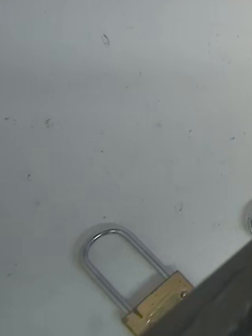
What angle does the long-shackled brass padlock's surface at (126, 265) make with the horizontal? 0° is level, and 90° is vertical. 0 degrees
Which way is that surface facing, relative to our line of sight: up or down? Up
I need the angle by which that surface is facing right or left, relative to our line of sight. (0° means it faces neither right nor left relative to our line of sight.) 2 degrees left
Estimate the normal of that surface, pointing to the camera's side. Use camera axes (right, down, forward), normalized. (-0.03, -0.38, -0.93)
